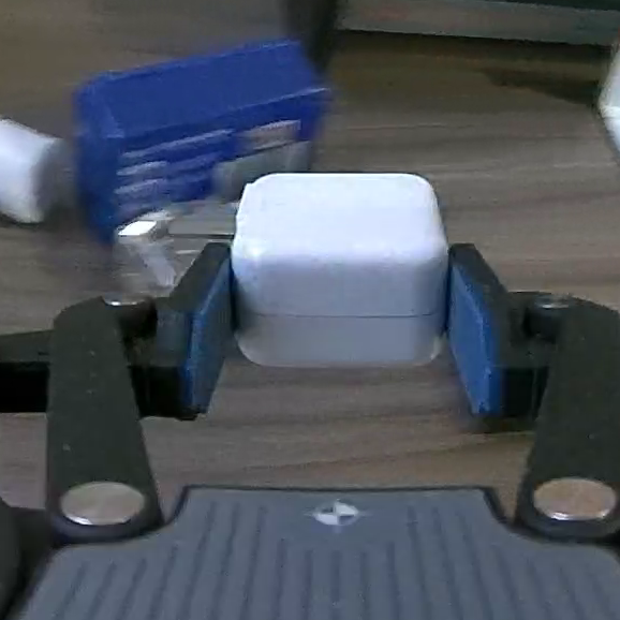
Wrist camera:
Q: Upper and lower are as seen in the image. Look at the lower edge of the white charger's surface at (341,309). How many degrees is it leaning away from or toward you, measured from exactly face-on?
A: Away by 30°
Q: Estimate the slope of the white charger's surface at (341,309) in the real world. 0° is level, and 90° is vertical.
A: 68°
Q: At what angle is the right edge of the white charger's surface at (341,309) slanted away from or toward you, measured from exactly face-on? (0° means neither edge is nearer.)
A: Toward by 1°
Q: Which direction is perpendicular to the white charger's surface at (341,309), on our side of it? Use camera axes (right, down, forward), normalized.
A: x=-0.05, y=0.50, z=-0.87
